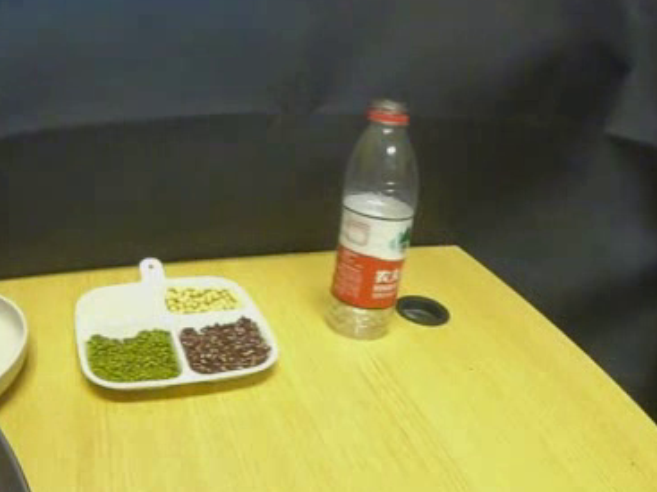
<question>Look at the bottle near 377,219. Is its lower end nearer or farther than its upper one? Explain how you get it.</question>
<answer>Ends: lower 355,338; upper 388,100
Axis, upper to lower (right, down, forward): x=-0.13, y=0.97, z=0.22
Result: Farther.</answer>
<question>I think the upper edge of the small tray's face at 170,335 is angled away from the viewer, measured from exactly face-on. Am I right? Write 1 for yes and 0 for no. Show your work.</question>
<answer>Normal (right, down, forward): x=0.11, y=-0.90, z=-0.43
Result: 1</answer>
